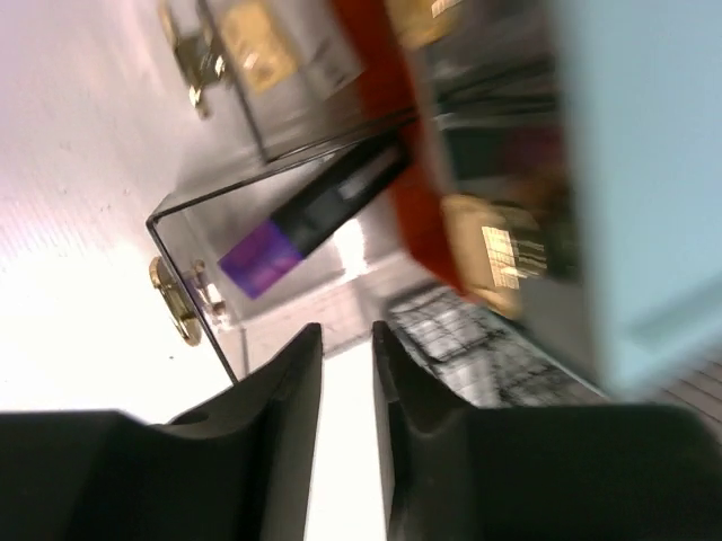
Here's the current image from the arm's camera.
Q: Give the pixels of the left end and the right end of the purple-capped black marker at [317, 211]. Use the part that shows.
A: [234, 282] and [401, 139]
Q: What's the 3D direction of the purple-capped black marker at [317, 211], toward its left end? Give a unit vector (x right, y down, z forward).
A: (-0.73, 0.66, -0.15)
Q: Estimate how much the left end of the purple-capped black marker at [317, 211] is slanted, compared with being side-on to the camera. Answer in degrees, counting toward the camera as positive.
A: 10
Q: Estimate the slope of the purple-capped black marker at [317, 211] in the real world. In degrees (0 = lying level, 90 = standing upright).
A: 7°
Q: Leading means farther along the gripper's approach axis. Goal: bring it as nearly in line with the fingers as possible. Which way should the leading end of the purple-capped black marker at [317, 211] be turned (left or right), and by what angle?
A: Turn it left by 51°
